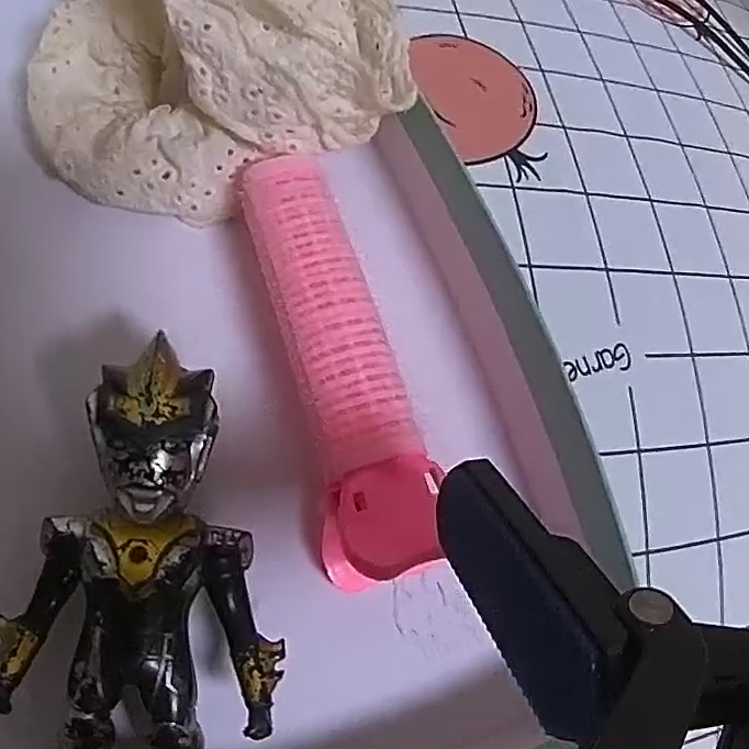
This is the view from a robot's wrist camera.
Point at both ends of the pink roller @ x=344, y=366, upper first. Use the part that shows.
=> x=274, y=156 and x=401, y=577
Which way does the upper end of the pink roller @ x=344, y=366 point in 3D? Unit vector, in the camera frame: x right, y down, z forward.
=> [-0.30, -0.90, 0.32]
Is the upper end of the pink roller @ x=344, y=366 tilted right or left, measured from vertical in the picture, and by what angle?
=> 17 degrees left
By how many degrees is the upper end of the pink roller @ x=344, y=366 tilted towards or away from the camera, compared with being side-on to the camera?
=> 23 degrees away
